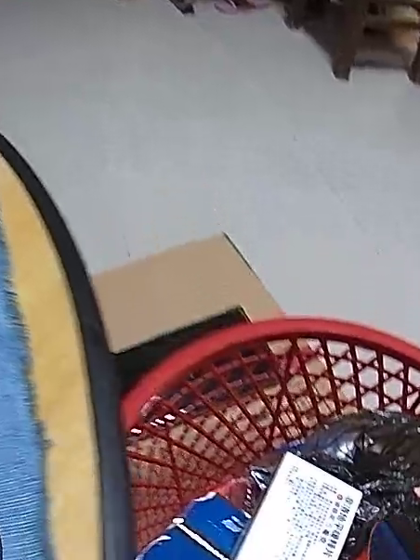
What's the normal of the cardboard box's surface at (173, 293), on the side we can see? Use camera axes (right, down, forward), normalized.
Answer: [0.15, -0.68, -0.72]
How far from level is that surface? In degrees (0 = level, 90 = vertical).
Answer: 4°
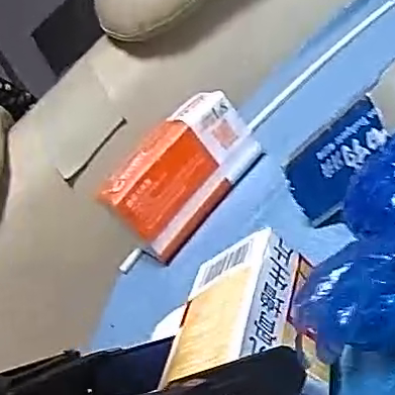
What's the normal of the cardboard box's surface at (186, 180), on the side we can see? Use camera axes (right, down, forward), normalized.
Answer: [0.32, 0.04, -0.95]
